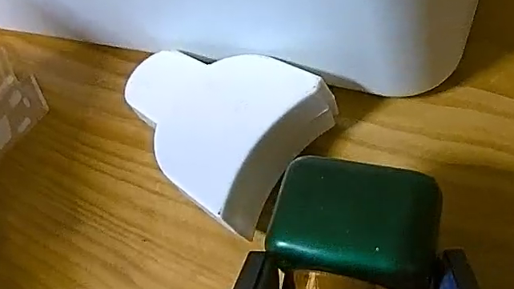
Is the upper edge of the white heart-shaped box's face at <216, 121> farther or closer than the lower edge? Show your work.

Normal (right, down, forward): [-0.44, -0.52, -0.73]
Result: Farther

